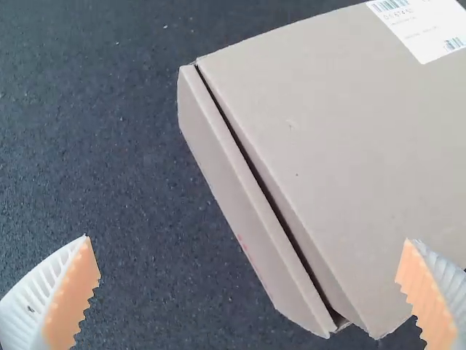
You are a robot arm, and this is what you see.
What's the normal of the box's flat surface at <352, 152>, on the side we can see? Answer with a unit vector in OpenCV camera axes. x=0.08, y=-0.24, z=-0.97
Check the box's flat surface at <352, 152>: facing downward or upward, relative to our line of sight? Up
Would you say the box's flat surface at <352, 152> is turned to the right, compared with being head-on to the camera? Yes
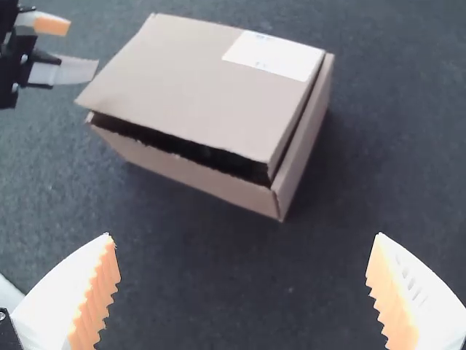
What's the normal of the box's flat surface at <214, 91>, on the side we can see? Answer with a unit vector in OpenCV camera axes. x=-0.10, y=-0.48, z=-0.87
